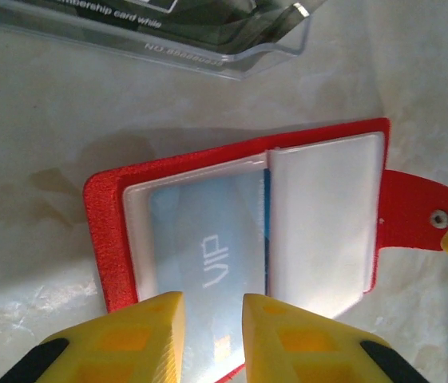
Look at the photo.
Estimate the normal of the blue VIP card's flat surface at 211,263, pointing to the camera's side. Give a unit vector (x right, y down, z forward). (0.58, 0.19, -0.79)
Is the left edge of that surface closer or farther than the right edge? Closer
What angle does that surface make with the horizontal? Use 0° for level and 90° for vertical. 5°
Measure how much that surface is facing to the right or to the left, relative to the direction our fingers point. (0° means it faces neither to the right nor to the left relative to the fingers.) Right by 34°
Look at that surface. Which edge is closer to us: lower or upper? Upper
